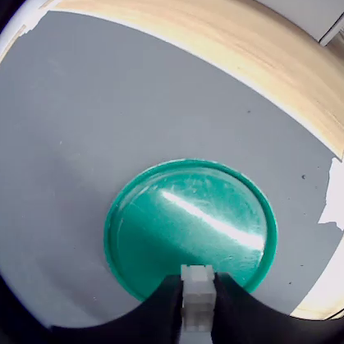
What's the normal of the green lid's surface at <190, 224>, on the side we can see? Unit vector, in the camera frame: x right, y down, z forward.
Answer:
(-0.03, -0.11, -0.99)
